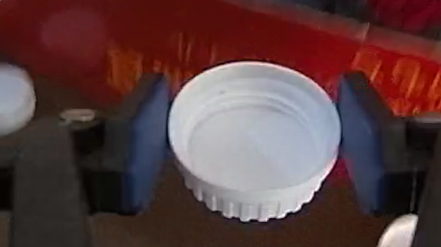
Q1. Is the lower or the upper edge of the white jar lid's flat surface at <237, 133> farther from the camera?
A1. the upper edge

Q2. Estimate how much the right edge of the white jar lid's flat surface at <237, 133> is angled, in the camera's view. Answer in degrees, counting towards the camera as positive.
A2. 4

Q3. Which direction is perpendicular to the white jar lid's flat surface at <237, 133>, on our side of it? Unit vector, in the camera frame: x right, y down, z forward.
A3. [-0.08, -0.64, -0.76]

